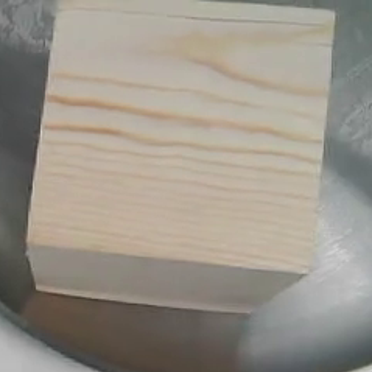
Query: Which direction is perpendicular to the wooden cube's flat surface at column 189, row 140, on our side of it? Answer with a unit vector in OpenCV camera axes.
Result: x=0.16, y=-0.30, z=-0.94
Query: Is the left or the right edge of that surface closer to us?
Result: the left edge
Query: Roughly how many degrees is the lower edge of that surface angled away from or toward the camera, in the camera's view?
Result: toward the camera by 21 degrees
